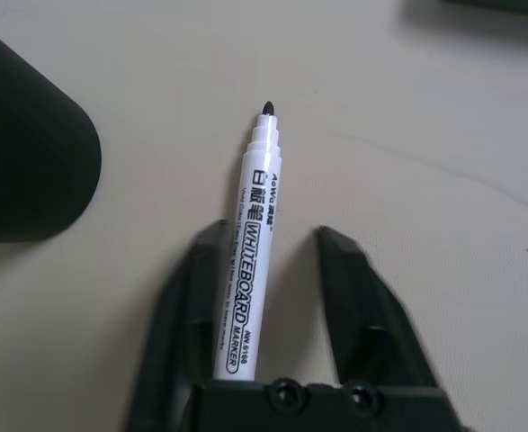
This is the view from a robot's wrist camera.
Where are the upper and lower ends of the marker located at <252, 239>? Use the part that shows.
<270, 104> and <233, 380>
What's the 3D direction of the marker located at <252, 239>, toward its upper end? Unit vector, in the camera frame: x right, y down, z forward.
[0.13, -0.98, 0.17]
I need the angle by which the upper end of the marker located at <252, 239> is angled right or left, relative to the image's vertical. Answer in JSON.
{"direction": "right", "degrees": 8}
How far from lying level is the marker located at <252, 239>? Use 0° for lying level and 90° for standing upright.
5°
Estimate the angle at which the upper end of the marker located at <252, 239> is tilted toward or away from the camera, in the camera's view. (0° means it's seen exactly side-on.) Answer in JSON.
{"direction": "away", "degrees": 6}
